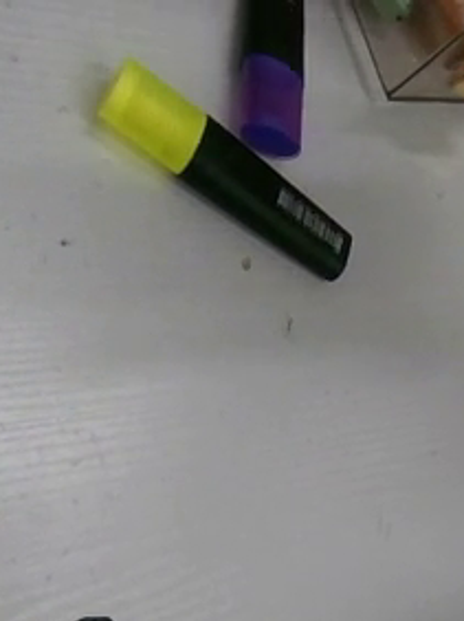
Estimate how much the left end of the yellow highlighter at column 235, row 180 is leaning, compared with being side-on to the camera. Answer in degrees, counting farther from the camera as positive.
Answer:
-19
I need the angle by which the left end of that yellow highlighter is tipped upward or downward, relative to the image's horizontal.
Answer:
upward by 36 degrees
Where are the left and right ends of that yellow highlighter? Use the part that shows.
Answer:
column 110, row 88 and column 348, row 263
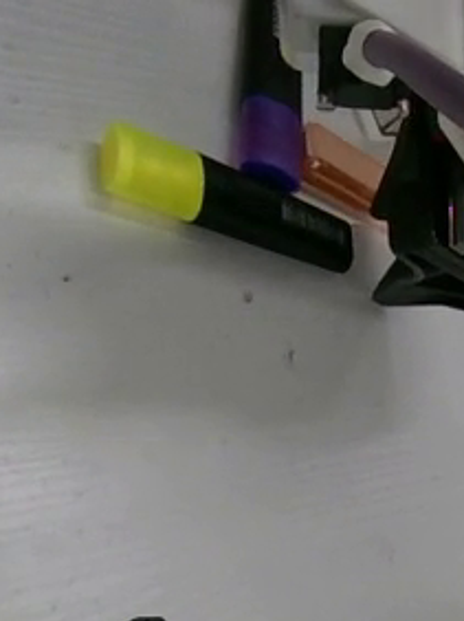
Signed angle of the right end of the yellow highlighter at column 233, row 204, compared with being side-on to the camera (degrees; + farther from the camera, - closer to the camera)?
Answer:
29
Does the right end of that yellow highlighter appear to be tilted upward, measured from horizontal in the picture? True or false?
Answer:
false
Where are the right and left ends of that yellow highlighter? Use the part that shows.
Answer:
column 355, row 252 and column 101, row 152
